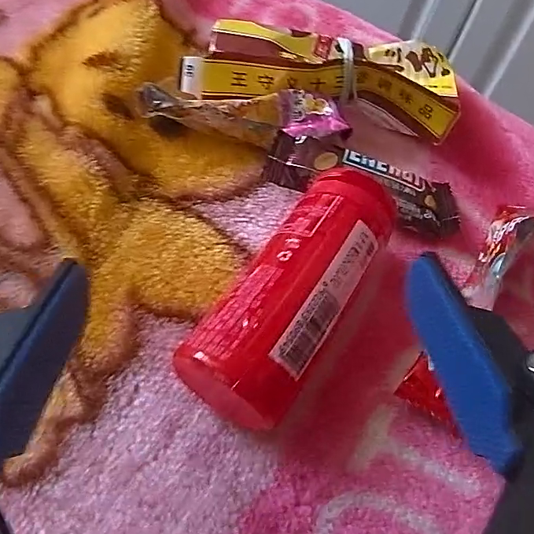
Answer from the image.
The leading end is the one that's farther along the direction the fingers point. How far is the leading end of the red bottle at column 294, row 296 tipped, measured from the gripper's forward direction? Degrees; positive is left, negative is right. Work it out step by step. Ends: upper column 370, row 177; lower column 211, row 409
Axis, lower to upper (right, down, forward): [0.51, -0.68, 0.53]
Fingers: [-0.06, -0.50, 0.87]
Result: -35
